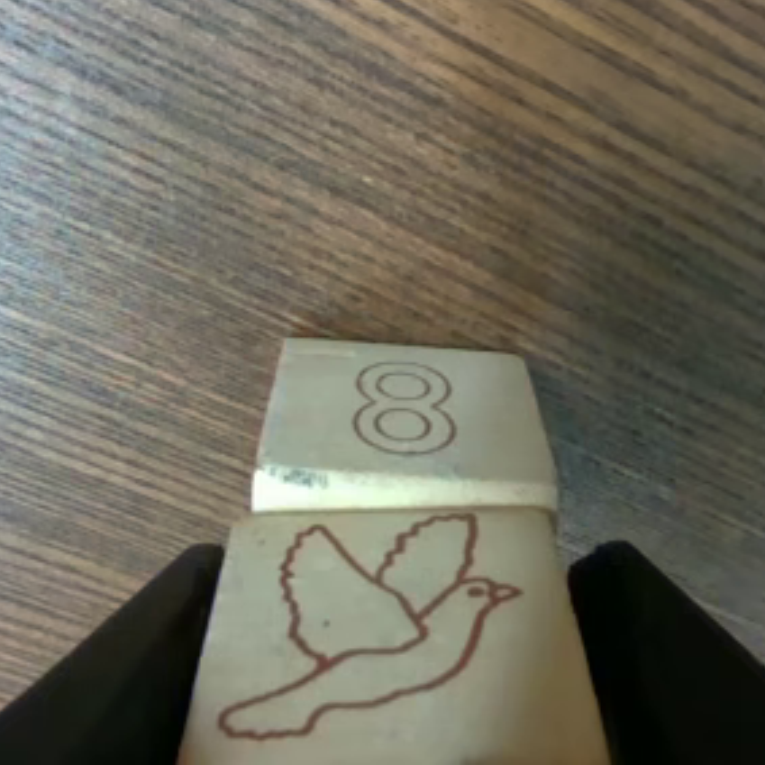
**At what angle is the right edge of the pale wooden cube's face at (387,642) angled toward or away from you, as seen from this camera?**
0°

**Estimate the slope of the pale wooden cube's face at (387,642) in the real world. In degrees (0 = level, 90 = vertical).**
85°

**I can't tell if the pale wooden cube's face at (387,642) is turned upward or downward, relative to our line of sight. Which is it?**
Up

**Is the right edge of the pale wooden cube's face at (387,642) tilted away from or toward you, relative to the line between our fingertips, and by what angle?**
0°

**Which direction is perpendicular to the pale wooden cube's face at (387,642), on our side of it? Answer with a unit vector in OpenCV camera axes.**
[0.00, -0.82, -0.57]

